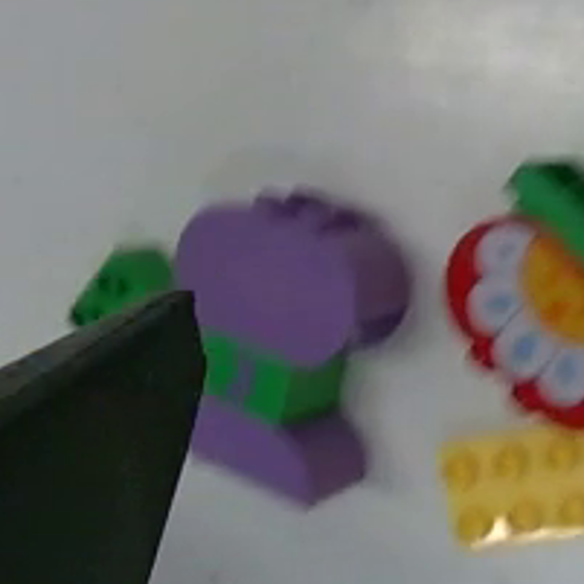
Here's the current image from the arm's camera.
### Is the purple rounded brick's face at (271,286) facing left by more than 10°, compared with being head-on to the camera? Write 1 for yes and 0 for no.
1

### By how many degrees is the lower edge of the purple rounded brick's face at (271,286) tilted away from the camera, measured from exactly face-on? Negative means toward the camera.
7

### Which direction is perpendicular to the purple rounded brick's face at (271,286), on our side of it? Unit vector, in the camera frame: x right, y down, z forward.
(-0.56, 0.10, -0.83)

